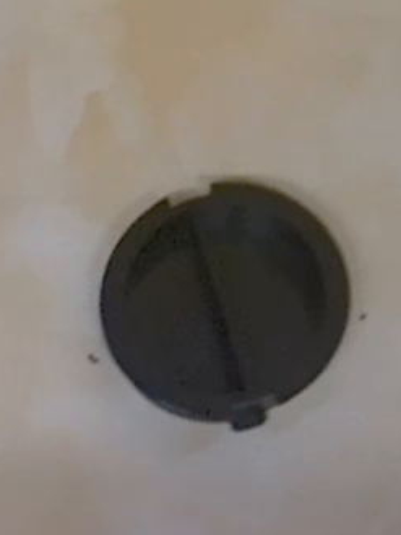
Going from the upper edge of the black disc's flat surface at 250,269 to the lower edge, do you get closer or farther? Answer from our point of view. closer
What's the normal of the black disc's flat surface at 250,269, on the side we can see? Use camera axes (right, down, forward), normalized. [-0.01, -0.43, -0.90]
